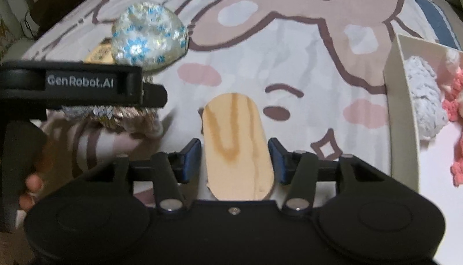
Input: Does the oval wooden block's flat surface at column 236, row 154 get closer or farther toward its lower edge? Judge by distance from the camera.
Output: Closer.
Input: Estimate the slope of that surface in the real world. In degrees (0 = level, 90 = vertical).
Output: 8°.
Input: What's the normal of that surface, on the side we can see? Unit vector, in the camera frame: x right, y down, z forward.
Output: (-0.06, -0.53, -0.85)
